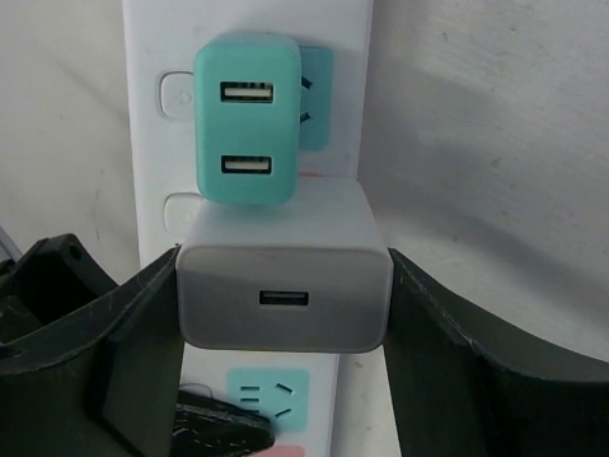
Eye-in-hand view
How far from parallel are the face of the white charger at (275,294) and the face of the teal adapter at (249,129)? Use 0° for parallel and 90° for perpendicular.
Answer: 3 degrees
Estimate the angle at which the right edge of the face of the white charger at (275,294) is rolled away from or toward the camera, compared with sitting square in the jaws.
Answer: 1 degree toward the camera
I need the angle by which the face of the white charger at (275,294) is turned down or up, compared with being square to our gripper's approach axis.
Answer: 35 degrees up
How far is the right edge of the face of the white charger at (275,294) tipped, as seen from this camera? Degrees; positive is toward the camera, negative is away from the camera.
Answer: 3
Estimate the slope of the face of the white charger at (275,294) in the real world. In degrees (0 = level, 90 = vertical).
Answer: 41 degrees
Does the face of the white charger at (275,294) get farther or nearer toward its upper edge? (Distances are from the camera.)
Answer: nearer
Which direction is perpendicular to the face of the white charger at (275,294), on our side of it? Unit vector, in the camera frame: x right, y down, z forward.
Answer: [0.01, 0.32, -0.95]
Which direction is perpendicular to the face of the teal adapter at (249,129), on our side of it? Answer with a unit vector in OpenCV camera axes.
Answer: [0.04, 0.36, -0.93]
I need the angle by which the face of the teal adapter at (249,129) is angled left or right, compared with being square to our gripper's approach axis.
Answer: 1 degree right
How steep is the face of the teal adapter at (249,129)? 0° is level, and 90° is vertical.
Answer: 42 degrees
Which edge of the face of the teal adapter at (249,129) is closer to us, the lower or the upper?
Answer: the upper edge
